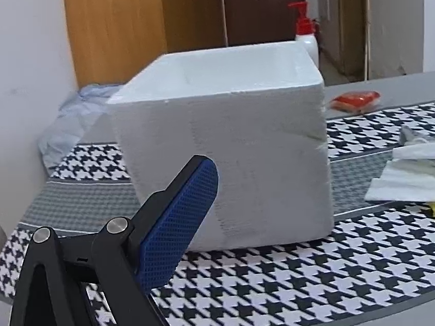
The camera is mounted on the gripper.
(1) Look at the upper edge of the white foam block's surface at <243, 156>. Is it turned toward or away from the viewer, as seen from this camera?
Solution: toward the viewer
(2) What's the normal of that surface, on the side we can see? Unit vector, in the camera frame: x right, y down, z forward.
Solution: x=-0.11, y=0.53, z=-0.84
